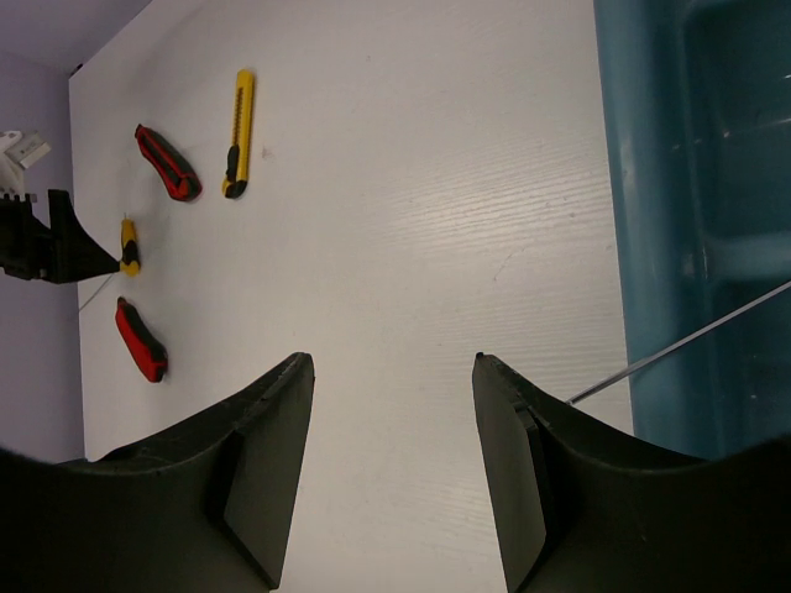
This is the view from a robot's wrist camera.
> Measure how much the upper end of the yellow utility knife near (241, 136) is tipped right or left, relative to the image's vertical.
5° right.
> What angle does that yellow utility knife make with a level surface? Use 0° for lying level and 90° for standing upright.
1°.
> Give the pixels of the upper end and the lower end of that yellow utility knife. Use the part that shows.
(247, 69) and (236, 198)
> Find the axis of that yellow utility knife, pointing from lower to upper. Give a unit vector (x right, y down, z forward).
(0.09, -0.99, -0.05)
